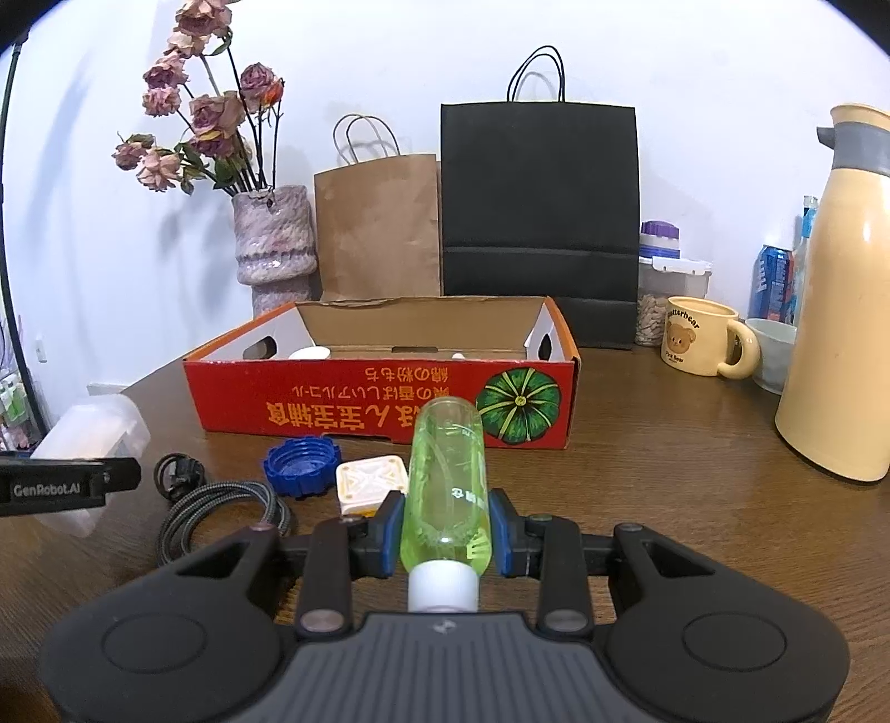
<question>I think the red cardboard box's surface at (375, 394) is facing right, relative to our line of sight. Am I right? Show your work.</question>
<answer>Normal (right, down, forward): [-0.14, 0.39, -0.91]
Result: no</answer>
